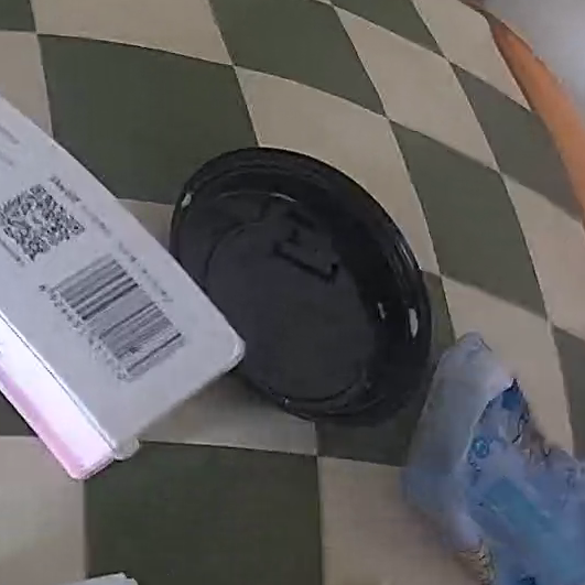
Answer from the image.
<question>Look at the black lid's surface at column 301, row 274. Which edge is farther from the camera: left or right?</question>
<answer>right</answer>
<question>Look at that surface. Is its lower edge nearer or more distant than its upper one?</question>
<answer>nearer</answer>
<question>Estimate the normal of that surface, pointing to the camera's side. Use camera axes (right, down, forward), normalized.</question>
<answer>x=0.48, y=-0.35, z=-0.80</answer>
